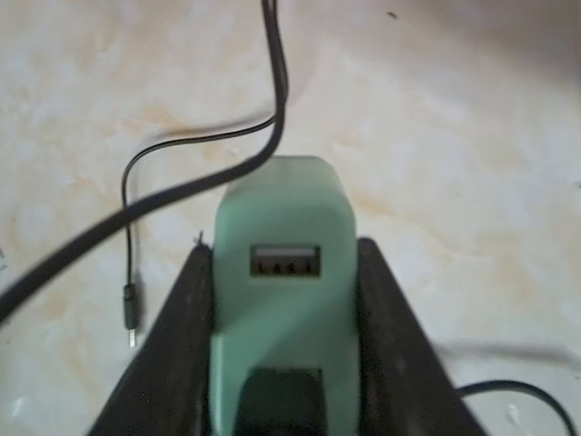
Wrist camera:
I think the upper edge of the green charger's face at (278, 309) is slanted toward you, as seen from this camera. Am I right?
Yes.

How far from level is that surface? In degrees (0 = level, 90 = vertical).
21 deg.

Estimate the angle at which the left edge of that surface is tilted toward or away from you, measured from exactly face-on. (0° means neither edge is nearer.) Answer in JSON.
{"direction": "away", "degrees": 2}

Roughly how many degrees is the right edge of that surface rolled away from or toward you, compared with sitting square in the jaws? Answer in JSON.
{"direction": "toward", "degrees": 1}

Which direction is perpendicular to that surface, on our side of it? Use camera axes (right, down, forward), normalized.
(-0.01, 0.26, -0.97)

